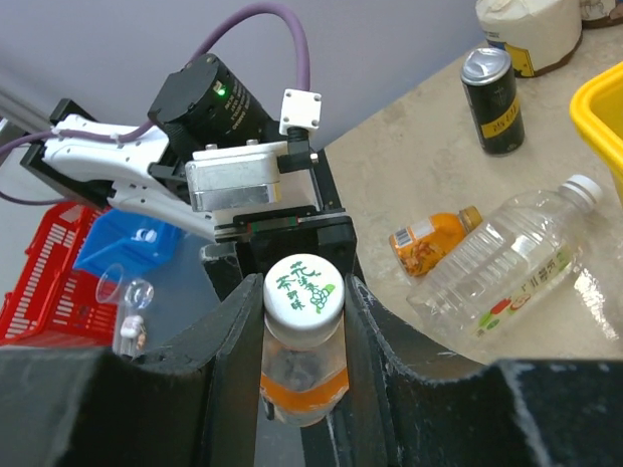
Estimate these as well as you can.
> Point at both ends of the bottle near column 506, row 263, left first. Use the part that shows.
column 426, row 330 and column 597, row 185
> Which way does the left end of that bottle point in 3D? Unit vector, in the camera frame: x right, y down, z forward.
(-0.73, 0.67, 0.12)
